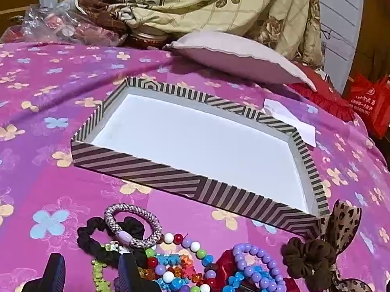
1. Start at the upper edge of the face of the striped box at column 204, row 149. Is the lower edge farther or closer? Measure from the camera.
closer
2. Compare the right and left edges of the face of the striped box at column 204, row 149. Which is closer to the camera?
the left edge
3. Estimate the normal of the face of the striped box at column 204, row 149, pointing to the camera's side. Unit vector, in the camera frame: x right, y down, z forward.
(0.26, -0.79, -0.55)
